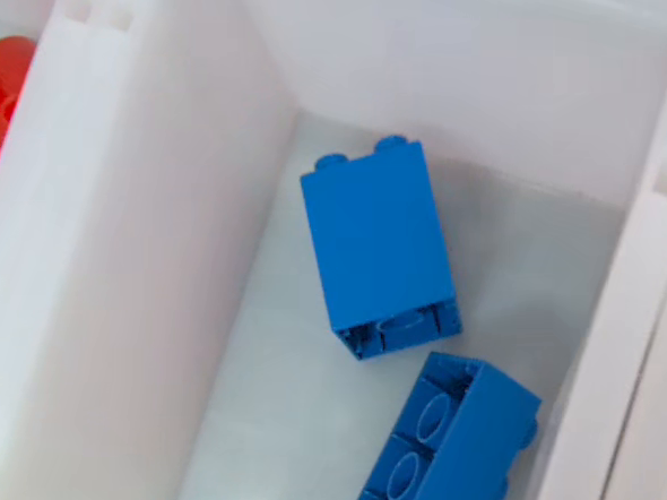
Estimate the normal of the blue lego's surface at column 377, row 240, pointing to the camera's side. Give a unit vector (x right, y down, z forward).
(-0.22, -0.34, -0.91)
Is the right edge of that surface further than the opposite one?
nope
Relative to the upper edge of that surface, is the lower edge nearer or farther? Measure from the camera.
nearer
